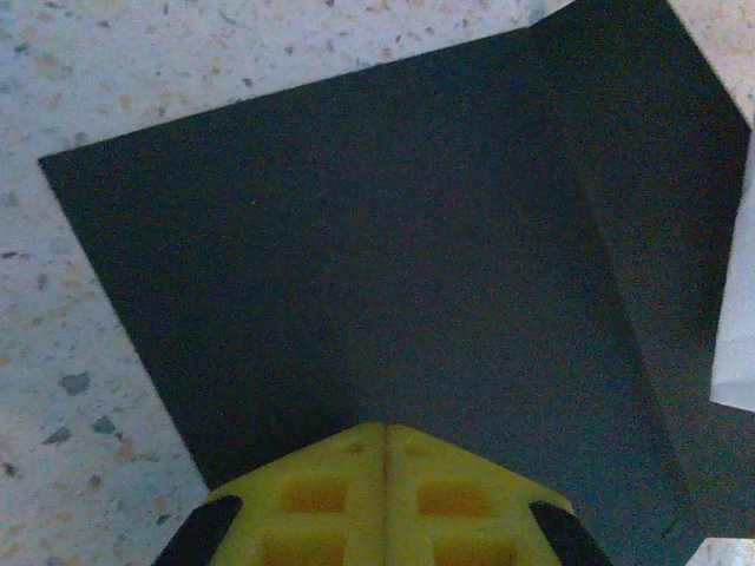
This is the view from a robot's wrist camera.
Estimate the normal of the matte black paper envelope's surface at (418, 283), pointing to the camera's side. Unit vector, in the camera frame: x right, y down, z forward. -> x=0.43, y=-0.06, z=-0.90
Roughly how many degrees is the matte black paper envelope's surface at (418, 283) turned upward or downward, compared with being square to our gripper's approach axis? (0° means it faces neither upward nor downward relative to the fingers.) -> 31° upward
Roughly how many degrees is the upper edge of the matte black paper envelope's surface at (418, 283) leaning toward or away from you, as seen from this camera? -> 4° away from me
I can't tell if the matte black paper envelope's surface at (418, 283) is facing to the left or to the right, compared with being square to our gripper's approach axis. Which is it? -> to the right
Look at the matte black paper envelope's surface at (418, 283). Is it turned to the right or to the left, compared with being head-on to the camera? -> to the right
